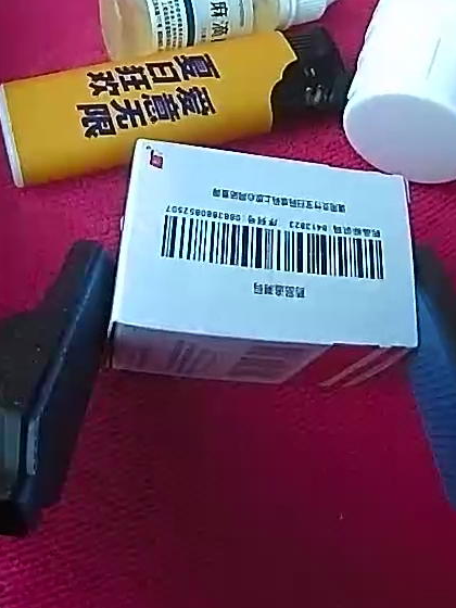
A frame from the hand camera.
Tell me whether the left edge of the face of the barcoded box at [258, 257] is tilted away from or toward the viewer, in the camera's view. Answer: toward the viewer
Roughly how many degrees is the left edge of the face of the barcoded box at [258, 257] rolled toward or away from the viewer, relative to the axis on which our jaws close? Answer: toward the viewer by 11°
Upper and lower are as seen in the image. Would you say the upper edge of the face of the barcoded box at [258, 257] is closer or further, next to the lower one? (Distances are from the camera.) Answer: further
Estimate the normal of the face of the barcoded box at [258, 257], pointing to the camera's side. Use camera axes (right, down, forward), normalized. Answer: x=0.18, y=-0.22, z=-0.96
